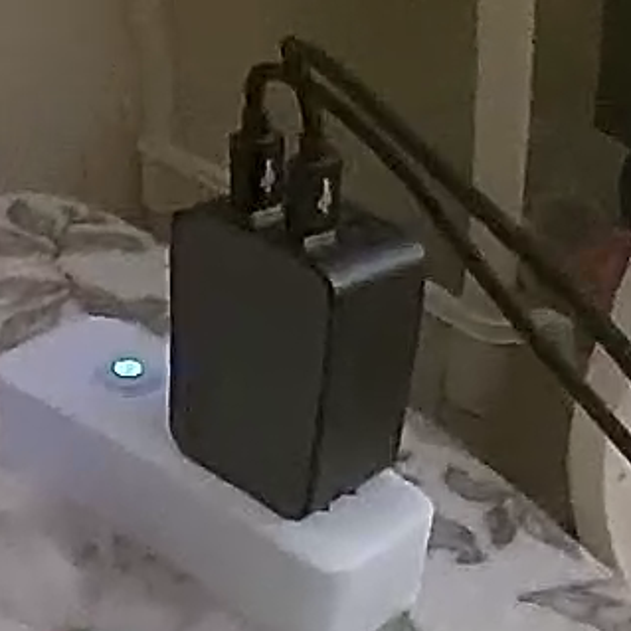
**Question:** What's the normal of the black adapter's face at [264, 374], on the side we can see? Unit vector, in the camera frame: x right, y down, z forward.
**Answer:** [-0.56, 0.31, -0.77]

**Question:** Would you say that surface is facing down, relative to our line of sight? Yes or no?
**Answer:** Yes.

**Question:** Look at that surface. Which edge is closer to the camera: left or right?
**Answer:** Right.

